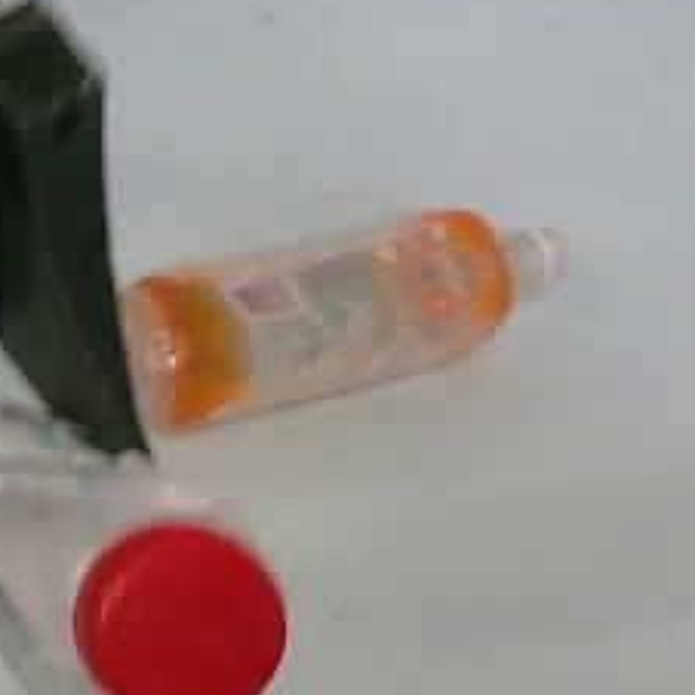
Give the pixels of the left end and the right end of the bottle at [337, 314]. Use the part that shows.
[129, 367] and [561, 257]
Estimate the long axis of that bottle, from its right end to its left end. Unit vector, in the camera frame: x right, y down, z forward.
(-0.84, 0.21, -0.50)
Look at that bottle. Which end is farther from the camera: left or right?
The right end.
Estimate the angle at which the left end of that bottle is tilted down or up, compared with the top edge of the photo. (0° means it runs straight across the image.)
Down by 14 degrees.
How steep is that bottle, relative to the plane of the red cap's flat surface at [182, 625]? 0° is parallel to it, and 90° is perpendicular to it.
8 degrees.
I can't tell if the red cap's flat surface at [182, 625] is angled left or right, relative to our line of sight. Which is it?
Right.
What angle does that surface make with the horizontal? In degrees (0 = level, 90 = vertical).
31 degrees.
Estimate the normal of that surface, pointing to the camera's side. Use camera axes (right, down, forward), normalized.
(0.35, -0.15, -0.92)
